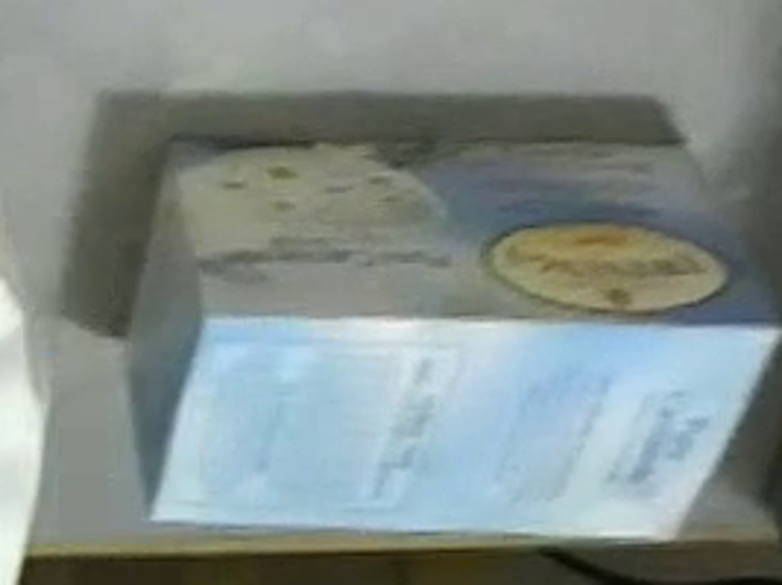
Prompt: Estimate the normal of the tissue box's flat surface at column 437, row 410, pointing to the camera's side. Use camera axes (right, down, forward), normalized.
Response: x=0.16, y=0.60, z=-0.79

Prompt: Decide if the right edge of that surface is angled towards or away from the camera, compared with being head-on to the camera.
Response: Away from the camera.

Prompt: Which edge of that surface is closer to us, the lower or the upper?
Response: The upper edge.

